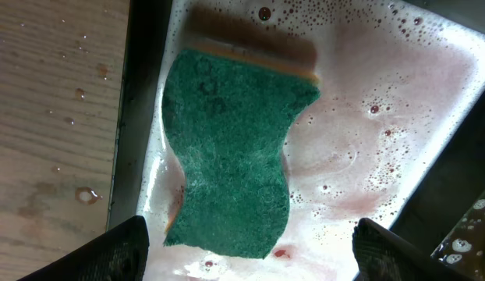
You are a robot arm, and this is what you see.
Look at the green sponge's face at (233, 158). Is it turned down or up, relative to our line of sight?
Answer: down
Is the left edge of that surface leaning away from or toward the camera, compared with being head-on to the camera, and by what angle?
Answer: away by 6 degrees
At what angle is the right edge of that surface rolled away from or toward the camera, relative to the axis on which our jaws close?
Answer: toward by 2 degrees
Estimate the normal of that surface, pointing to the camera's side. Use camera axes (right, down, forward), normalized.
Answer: [-0.06, 0.42, -0.91]
